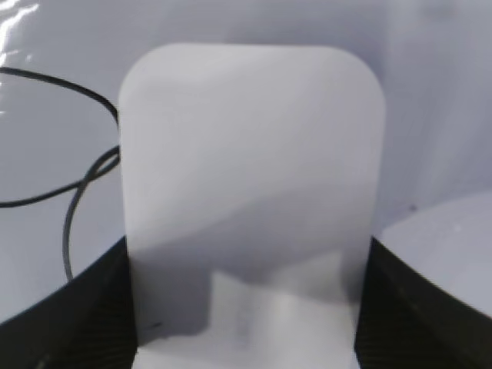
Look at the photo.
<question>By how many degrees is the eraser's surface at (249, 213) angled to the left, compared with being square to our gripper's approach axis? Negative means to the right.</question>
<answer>4</answer>
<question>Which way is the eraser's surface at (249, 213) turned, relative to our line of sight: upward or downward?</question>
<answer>Down.</answer>
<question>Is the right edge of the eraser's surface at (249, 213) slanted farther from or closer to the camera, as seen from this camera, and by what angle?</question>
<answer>Closer by 2°.</answer>
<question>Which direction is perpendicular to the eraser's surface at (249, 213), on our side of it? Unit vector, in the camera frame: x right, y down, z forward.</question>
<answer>[-0.04, 0.31, -0.95]</answer>
